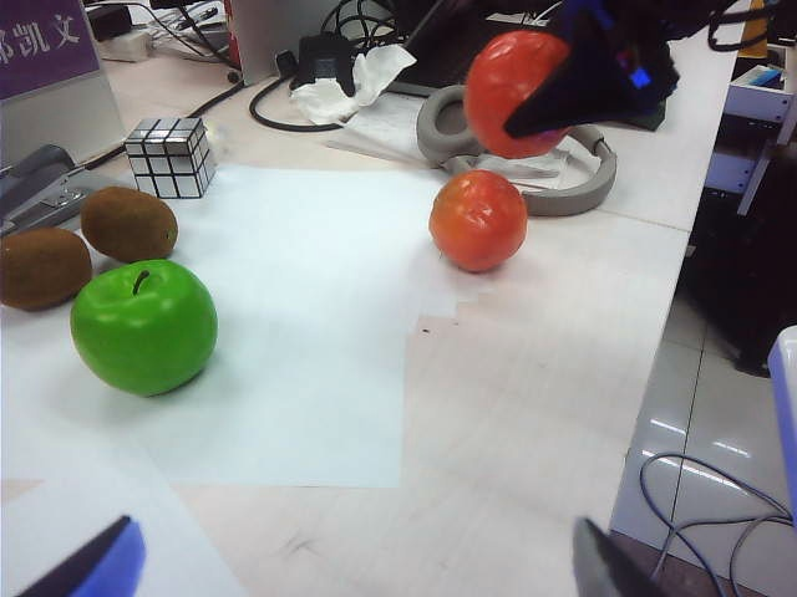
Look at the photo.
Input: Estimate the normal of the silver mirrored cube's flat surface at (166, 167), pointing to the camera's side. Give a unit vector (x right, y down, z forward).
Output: (0.03, 0.61, -0.79)
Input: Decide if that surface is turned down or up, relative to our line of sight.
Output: Down
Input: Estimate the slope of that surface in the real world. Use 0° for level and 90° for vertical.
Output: 88°
